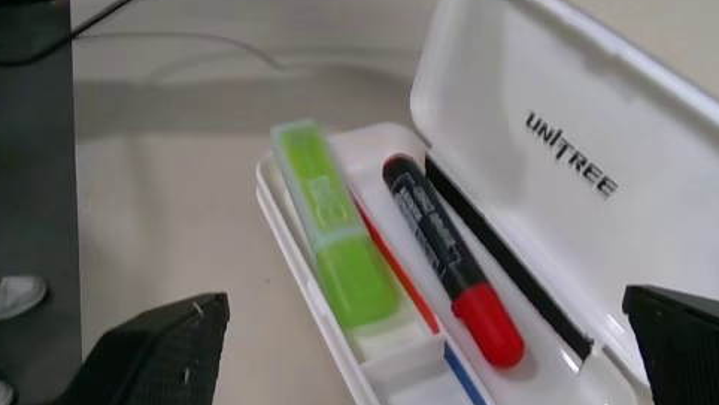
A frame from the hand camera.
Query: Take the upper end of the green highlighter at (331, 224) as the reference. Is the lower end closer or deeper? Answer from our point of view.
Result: Closer
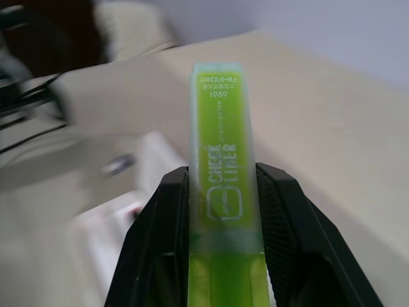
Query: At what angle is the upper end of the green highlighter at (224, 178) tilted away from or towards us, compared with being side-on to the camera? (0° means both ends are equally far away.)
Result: 24° away
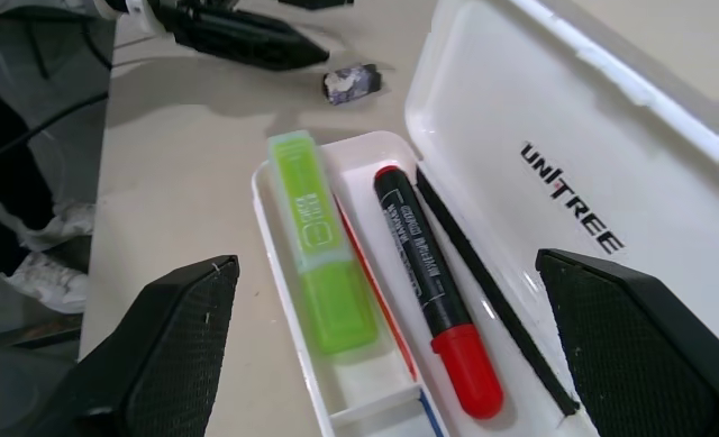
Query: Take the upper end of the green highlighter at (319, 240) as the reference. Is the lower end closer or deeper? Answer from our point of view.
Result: Closer
